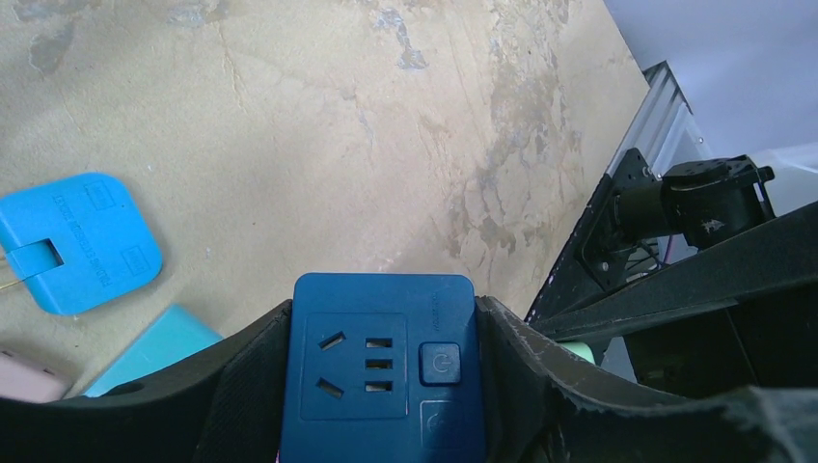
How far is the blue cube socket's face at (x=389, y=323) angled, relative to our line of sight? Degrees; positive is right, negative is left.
4
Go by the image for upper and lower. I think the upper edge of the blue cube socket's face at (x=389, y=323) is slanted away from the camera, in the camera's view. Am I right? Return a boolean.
true
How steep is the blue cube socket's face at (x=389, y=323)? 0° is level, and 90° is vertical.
31°
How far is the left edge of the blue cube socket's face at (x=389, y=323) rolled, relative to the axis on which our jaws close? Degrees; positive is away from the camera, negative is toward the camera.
-6
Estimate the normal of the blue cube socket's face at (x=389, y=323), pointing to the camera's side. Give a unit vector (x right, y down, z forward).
(0.11, -0.46, -0.88)
